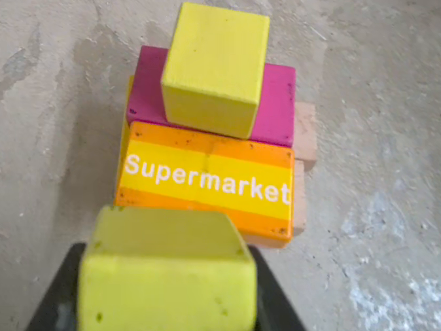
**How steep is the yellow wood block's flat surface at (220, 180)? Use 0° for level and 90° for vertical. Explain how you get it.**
Normal (right, down, forward): x=0.07, y=-0.28, z=-0.96
Up: x=0.05, y=-0.29, z=-0.96
Result: 1°.

